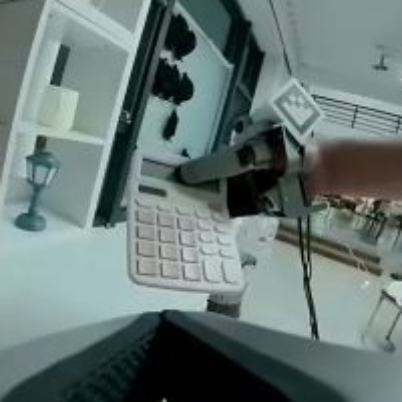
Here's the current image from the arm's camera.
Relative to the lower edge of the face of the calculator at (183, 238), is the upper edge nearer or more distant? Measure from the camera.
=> more distant
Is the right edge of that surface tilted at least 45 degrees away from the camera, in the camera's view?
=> no
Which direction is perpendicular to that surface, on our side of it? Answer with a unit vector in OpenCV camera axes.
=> (0.45, -0.54, -0.71)
